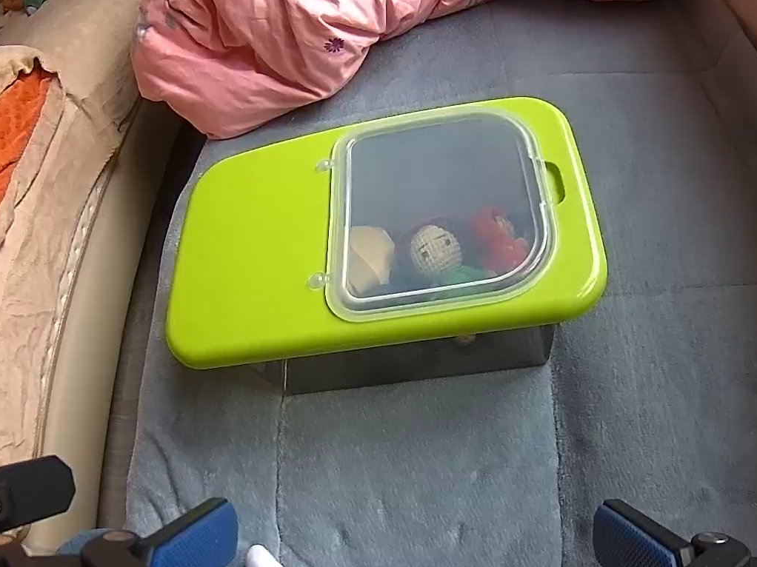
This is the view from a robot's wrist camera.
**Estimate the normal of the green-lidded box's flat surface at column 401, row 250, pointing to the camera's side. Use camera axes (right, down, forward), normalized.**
x=-0.27, y=-0.49, z=-0.83

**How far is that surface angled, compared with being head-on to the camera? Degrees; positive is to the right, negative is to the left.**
-16

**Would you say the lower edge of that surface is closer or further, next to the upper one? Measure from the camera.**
closer

